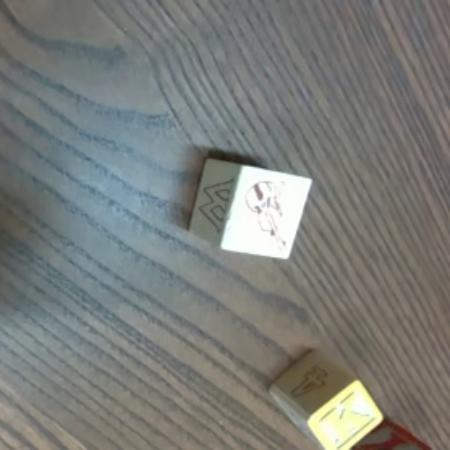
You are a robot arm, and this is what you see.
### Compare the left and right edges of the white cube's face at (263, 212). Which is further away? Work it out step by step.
Normal (right, down, forward): [0.46, 0.11, -0.88]
Result: right

